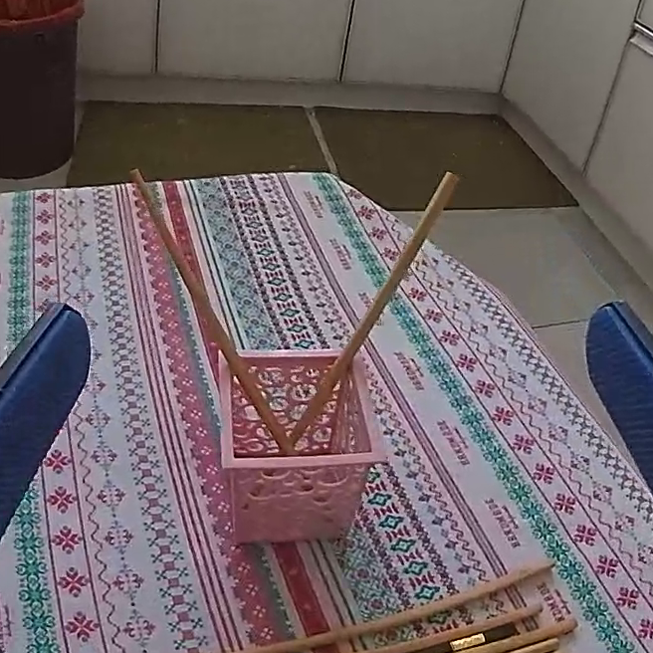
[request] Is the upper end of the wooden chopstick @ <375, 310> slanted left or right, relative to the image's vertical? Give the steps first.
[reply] Ends: upper <454, 174>; lower <292, 442>
Result: right
